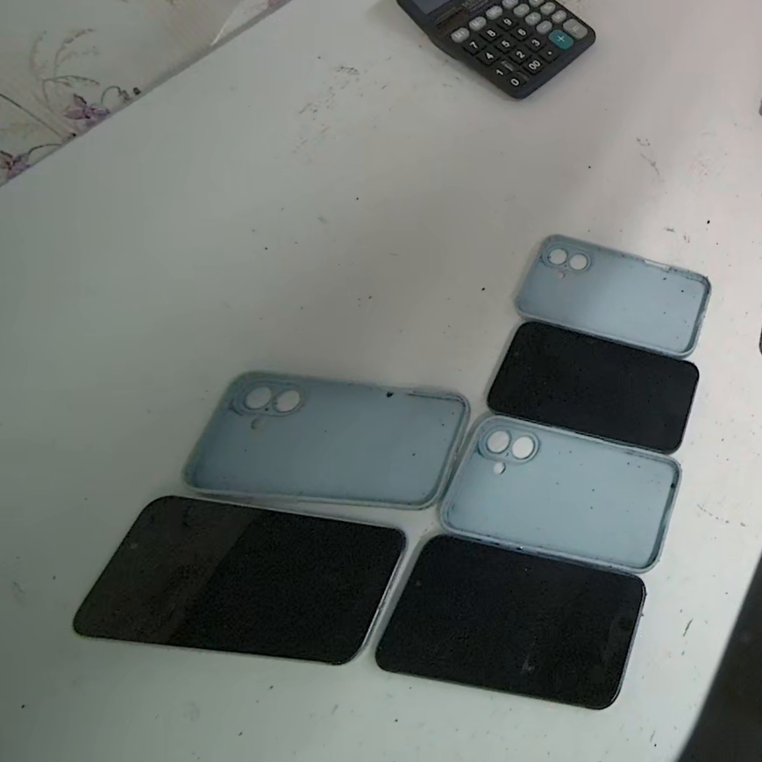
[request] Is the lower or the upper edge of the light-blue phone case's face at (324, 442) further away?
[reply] Upper.
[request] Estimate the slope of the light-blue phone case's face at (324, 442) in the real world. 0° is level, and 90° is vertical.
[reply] 0°.
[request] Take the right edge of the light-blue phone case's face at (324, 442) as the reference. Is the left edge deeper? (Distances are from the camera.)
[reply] Yep.
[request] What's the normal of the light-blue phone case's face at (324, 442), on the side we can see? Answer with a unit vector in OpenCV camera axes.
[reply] (-0.31, -0.35, -0.88)
